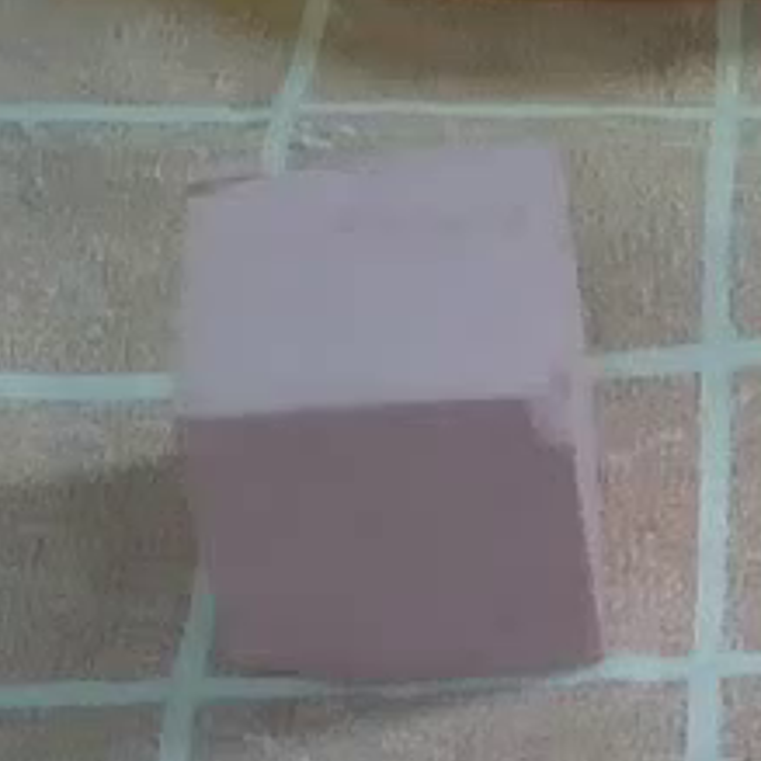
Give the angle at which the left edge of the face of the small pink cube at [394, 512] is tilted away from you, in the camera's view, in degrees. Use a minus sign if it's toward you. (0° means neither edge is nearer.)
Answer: 5
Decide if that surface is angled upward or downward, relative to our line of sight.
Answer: downward
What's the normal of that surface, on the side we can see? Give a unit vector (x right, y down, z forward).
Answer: (-0.07, 0.66, -0.75)
